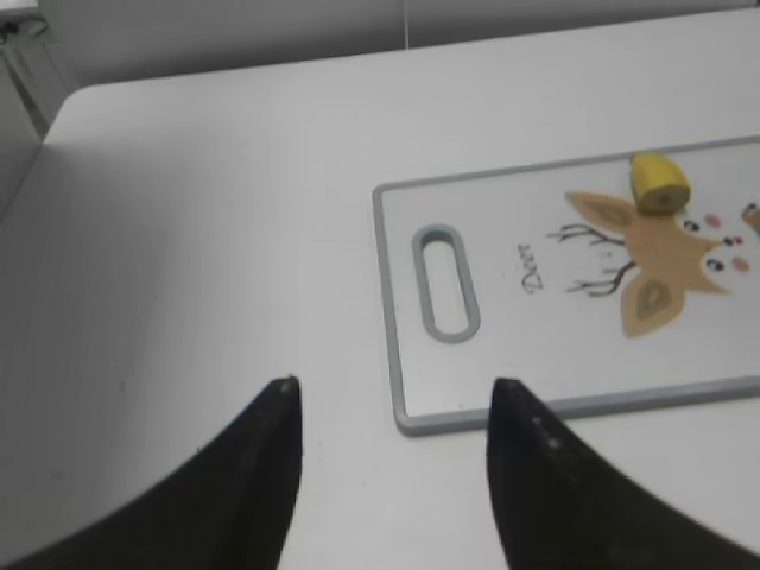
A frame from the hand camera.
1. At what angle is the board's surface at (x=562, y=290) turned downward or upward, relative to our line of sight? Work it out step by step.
Normal (right, down, forward): [-0.08, -0.63, -0.77]
Result: Up by 39°.
